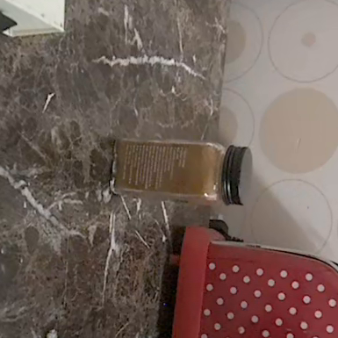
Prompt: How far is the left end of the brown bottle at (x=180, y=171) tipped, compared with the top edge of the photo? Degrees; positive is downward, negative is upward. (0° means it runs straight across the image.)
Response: -4

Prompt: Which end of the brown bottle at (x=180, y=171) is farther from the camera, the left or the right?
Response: left

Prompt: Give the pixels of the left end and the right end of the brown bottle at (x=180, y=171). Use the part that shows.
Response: (x=113, y=166) and (x=249, y=177)

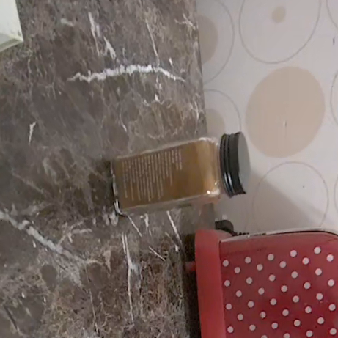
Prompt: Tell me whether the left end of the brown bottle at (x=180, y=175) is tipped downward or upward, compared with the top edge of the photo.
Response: down

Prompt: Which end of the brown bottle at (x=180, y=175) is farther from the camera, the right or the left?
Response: left

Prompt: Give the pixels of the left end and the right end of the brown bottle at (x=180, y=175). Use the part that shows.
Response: (x=114, y=188) and (x=249, y=162)

